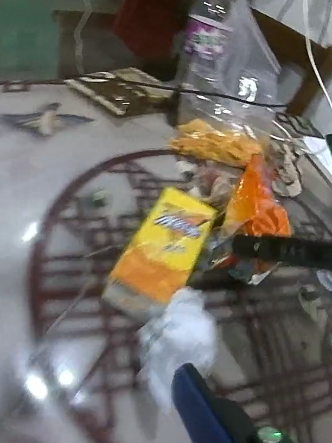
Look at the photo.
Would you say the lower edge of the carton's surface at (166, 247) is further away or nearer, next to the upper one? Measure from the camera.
nearer
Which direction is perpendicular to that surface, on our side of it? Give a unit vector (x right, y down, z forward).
(0.30, -0.66, -0.69)
